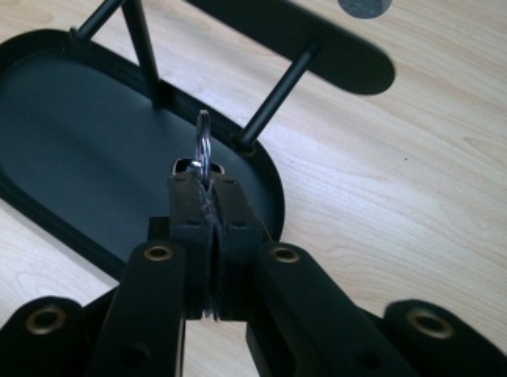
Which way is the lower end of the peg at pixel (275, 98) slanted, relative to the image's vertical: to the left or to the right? left
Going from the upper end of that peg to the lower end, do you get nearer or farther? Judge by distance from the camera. nearer
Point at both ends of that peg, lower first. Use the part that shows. (240, 146) and (315, 45)
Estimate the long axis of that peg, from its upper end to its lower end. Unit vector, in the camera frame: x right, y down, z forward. [-0.56, 0.79, -0.25]
